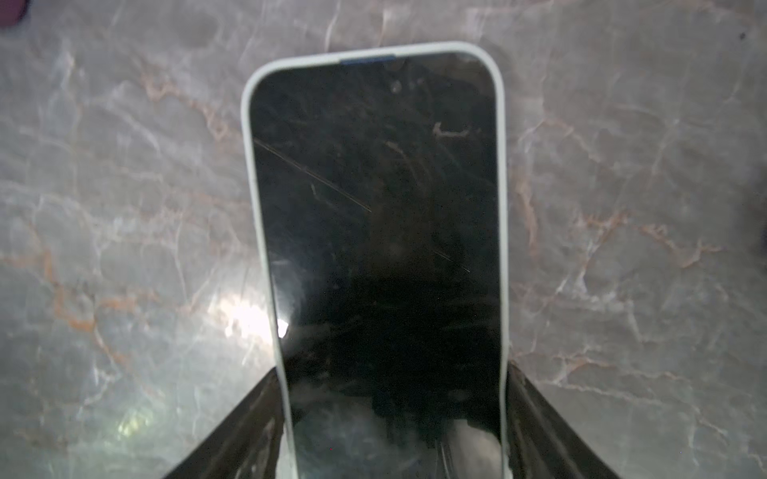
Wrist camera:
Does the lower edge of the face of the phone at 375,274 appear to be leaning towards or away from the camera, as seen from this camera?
away
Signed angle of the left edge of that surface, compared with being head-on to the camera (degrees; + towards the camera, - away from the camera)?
-4
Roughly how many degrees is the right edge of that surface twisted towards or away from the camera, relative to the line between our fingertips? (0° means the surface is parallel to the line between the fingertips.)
towards by 1°
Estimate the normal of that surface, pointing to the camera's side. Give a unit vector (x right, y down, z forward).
(-0.05, 0.15, -0.99)
